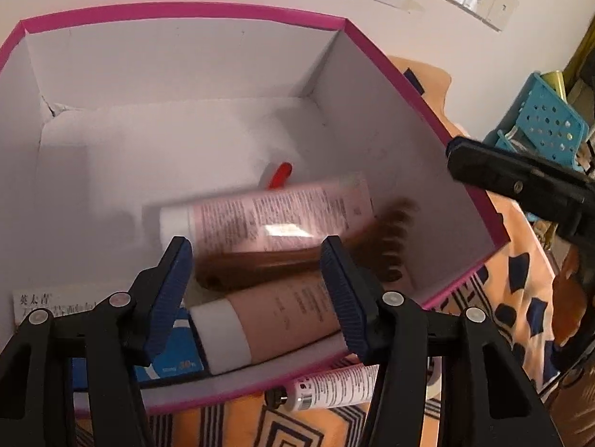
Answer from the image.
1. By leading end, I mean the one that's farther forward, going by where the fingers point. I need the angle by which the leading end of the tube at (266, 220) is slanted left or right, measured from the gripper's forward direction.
75° right
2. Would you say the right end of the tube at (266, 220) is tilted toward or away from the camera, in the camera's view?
Away from the camera
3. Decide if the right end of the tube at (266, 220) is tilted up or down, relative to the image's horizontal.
Up
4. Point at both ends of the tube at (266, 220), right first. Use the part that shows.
(371, 202) and (160, 233)
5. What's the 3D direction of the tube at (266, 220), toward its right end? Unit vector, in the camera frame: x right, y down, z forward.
[0.92, -0.15, 0.37]
